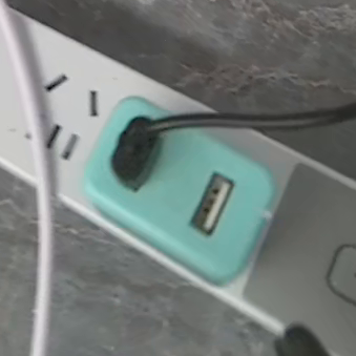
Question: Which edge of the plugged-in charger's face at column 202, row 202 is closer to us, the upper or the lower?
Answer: the lower edge

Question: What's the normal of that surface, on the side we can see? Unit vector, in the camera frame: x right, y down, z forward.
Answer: (0.04, -0.28, -0.96)

